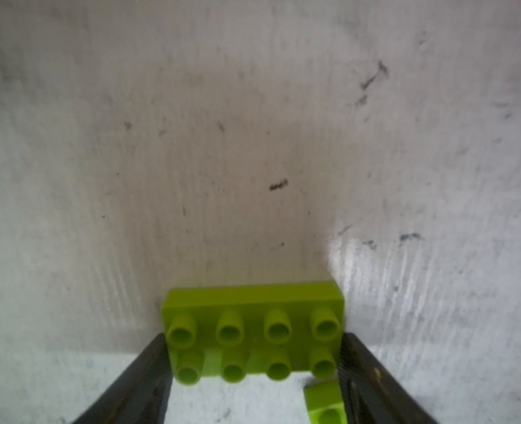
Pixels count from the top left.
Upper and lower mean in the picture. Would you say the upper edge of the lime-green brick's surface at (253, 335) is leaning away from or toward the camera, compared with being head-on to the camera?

Toward the camera.

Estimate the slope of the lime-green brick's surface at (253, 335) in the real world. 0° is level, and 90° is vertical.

5 deg.

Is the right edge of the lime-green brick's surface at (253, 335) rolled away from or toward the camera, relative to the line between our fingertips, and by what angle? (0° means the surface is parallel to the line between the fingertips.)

1 deg away from the camera.

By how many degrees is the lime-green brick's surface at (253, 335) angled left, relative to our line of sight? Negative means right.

-1

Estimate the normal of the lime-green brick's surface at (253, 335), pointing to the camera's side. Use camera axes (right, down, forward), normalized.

[0.04, 0.25, -0.97]

